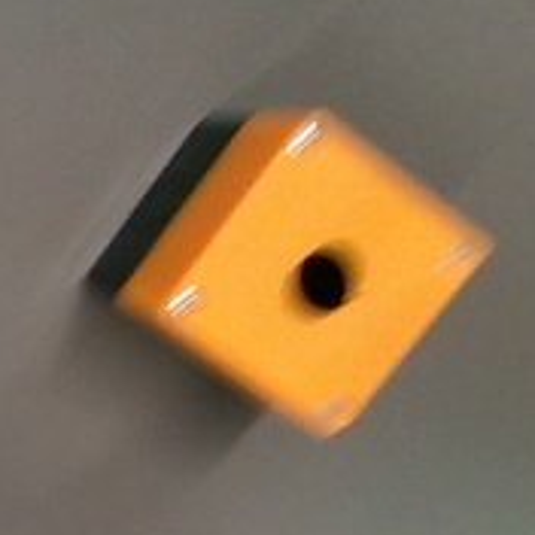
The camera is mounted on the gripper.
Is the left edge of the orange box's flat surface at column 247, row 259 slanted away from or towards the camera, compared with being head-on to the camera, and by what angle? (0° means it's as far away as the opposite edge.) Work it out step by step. Normal (right, down, forward): x=0.50, y=0.14, z=-0.86
Result: Towards the camera by 29 degrees
